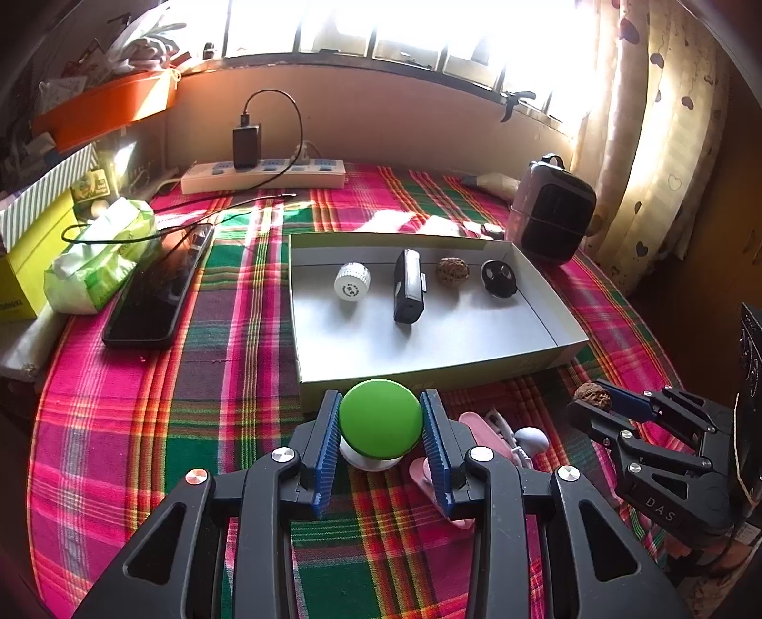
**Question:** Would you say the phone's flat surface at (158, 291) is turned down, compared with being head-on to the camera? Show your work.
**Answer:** Normal (right, down, forward): x=0.17, y=-0.69, z=-0.70
Result: No.

